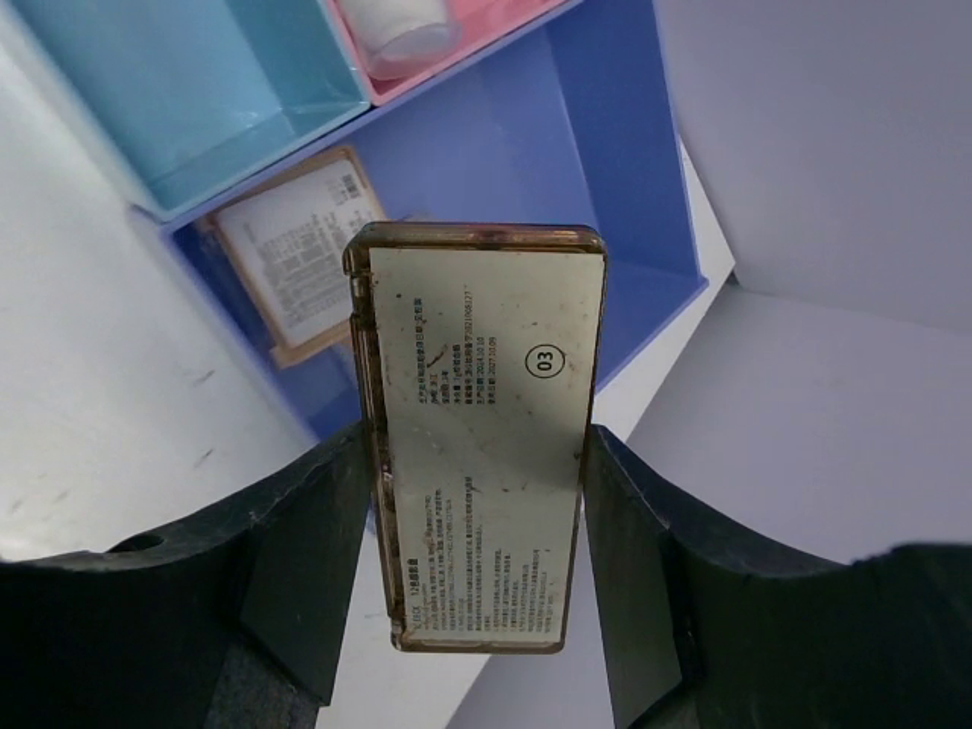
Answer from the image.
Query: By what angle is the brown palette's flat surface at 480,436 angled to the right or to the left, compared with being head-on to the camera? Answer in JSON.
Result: {"direction": "left", "degrees": 2}
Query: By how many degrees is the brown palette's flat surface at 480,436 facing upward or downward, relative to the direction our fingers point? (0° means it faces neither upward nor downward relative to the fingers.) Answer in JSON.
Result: {"direction": "up", "degrees": 20}
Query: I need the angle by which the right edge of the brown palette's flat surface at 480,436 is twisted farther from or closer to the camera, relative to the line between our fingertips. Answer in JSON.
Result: {"direction": "farther", "degrees": 1}
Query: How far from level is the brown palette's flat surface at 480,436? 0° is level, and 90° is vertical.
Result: 40 degrees
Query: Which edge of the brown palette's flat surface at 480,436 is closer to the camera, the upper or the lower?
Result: Upper
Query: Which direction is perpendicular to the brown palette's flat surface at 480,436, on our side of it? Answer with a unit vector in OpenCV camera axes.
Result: x=-0.02, y=0.51, z=-0.86
